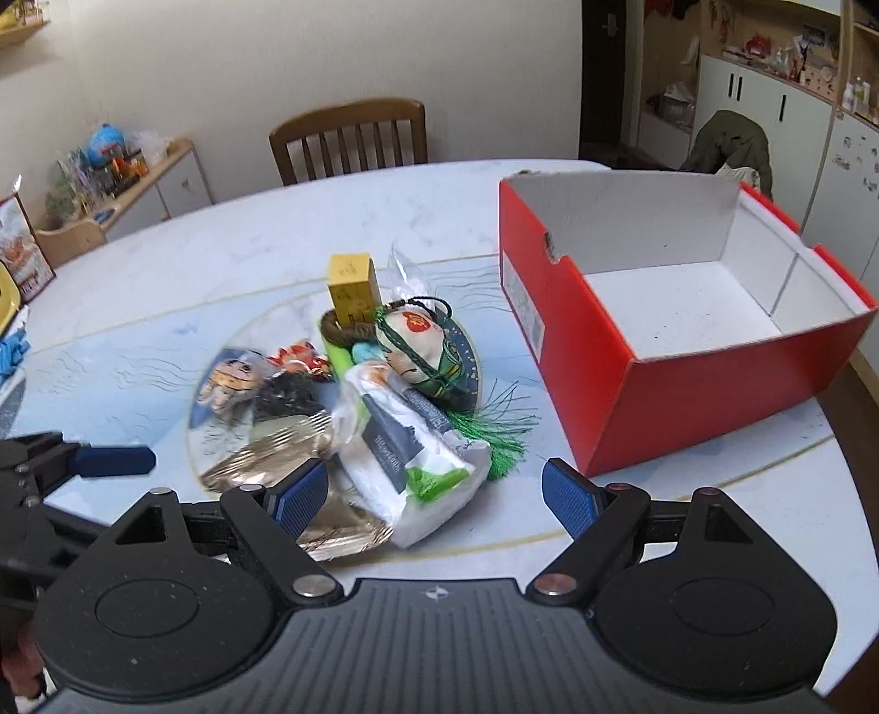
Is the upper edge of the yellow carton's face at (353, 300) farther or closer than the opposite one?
Closer.
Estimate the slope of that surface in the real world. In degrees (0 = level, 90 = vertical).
88°.
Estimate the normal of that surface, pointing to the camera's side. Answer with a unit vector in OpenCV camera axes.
x=0.05, y=0.71, z=-0.70
